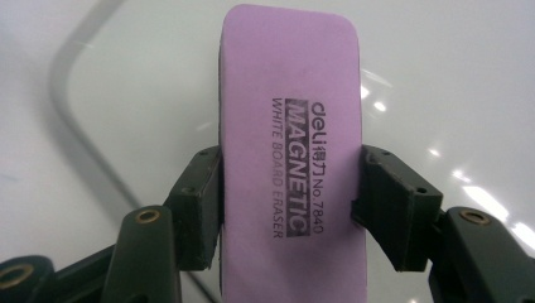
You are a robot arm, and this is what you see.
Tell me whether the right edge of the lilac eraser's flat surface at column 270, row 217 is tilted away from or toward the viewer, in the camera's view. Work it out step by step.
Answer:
Normal (right, down, forward): (0.17, -0.08, -0.98)
Result: Away from the viewer.
